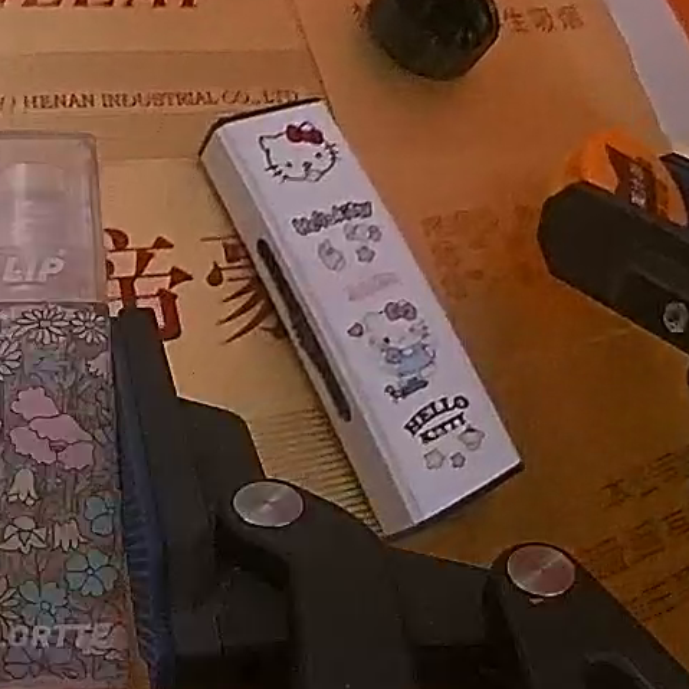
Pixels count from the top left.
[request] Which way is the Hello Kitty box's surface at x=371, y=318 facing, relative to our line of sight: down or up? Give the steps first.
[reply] Normal (right, down, forward): x=0.41, y=-0.36, z=-0.84
Result: up
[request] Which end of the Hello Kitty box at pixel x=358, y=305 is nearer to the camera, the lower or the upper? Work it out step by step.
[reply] Ends: upper x=250, y=104; lower x=458, y=508
Axis, lower to upper (right, down, forward): x=-0.45, y=-0.88, z=0.16
Result: the lower end
